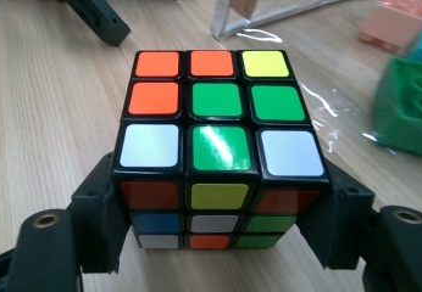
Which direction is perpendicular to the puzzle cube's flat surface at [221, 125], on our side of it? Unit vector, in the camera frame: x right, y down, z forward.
(0.07, -0.57, -0.82)
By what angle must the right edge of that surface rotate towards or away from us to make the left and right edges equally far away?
turn it towards us by 8 degrees
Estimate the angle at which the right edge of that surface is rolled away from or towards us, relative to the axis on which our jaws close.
0 degrees
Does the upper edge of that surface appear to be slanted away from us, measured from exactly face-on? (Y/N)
Y
